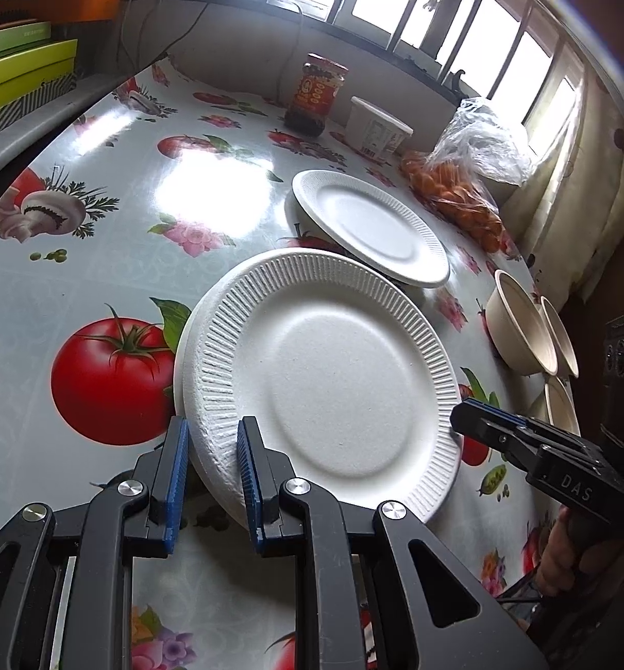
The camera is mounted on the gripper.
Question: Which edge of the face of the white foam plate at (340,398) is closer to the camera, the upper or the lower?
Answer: The lower edge

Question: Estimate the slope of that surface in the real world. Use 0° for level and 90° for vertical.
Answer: 4°

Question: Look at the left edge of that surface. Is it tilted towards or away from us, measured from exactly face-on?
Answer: Towards us

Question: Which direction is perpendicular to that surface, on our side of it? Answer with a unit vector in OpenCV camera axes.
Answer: [0.43, -0.48, -0.76]

